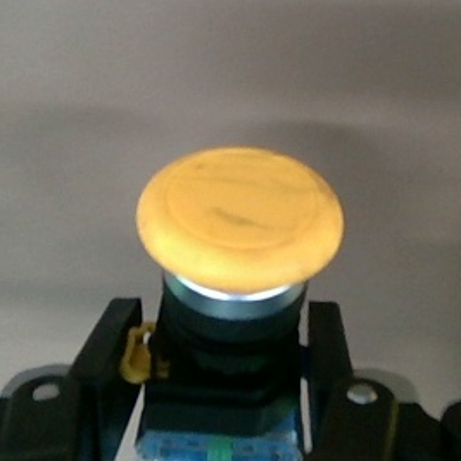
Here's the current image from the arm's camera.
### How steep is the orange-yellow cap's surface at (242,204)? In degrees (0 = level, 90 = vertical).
73°.

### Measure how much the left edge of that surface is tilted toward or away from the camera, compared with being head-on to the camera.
2° toward.

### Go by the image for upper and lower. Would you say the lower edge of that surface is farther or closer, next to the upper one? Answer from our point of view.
Closer.

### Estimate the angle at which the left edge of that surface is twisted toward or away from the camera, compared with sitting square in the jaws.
3° toward.

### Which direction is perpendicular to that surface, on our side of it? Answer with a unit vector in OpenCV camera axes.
(0.01, -0.70, -0.72)

